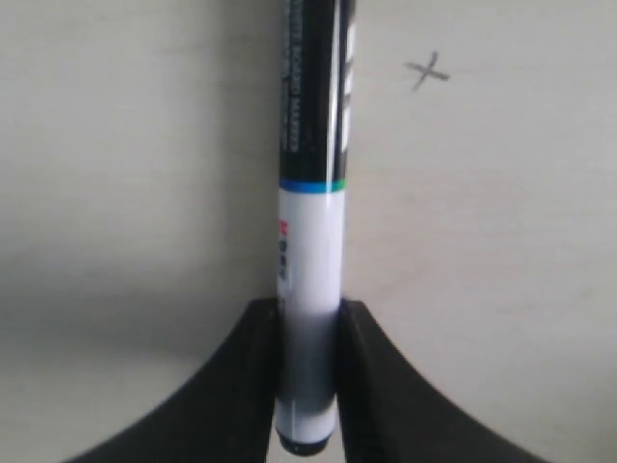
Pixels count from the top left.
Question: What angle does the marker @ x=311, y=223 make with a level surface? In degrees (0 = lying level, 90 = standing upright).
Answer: 3°

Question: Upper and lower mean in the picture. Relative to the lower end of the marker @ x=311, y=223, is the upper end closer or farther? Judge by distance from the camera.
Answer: Closer

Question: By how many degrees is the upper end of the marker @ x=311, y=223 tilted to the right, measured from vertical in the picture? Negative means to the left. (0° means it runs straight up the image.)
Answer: 1

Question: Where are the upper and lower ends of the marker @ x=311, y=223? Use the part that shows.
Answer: x=315, y=0 and x=308, y=455

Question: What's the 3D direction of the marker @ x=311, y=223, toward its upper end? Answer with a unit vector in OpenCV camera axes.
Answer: (0.01, -0.96, -0.29)

